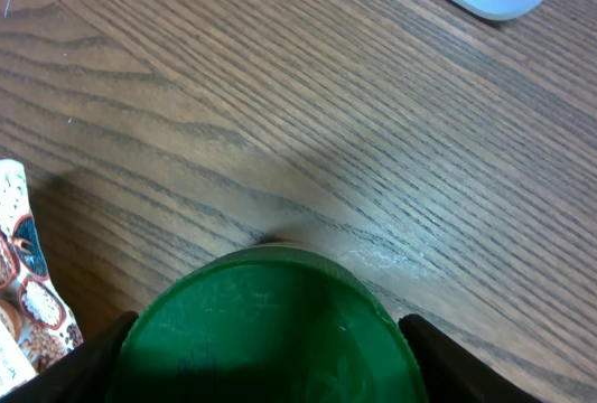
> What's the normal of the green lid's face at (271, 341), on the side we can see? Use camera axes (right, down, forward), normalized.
(-0.03, -0.02, -1.00)
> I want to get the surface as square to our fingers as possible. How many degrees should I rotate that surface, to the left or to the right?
turn it 5° to the right
